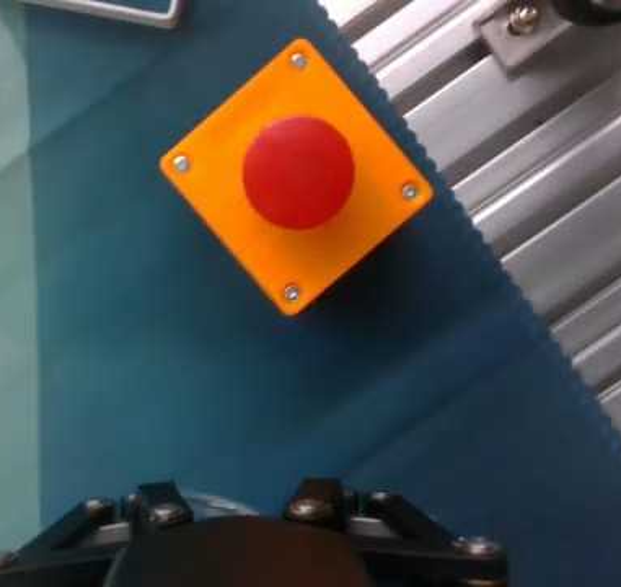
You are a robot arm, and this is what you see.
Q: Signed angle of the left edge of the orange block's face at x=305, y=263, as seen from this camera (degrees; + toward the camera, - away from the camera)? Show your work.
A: Normal (right, down, forward): [0.07, 0.05, -1.00]
Result: 3
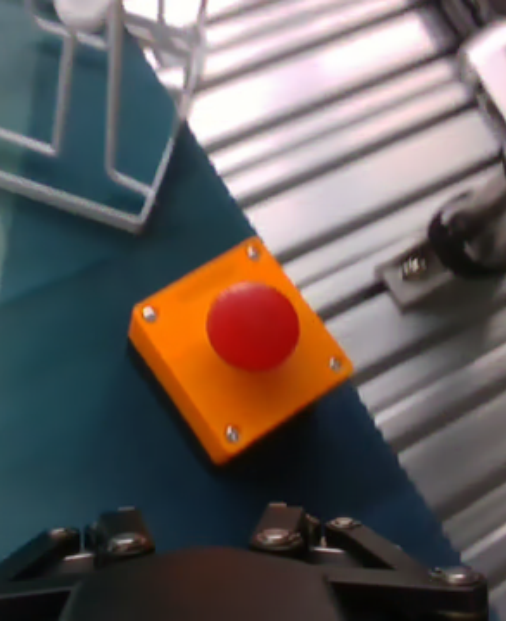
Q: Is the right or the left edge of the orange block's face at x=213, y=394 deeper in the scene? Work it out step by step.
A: Normal (right, down, forward): [0.19, -0.33, -0.92]
Result: right
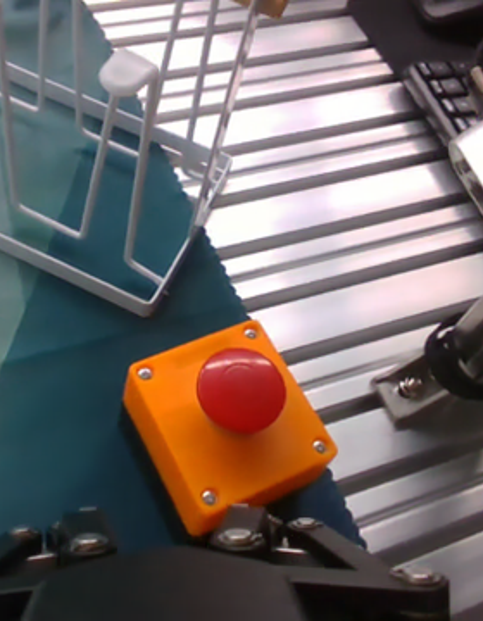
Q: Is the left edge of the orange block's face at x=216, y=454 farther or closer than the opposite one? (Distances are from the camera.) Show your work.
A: Normal (right, down, forward): [0.20, -0.52, -0.83]
Result: closer
